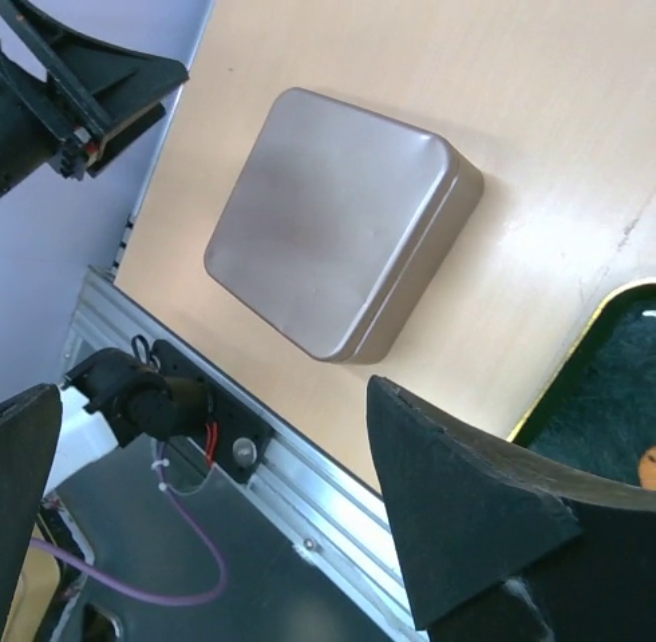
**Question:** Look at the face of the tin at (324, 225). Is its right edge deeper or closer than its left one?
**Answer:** Closer.

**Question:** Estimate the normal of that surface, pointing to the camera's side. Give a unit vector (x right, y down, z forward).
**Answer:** x=-0.51, y=-0.12, z=-0.85

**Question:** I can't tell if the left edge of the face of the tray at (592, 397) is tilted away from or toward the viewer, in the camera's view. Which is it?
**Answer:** Away.

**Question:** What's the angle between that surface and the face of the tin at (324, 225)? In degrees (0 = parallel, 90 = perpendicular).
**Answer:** 6°.

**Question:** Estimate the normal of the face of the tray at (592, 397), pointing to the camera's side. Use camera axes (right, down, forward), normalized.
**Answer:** x=-0.60, y=-0.14, z=-0.79

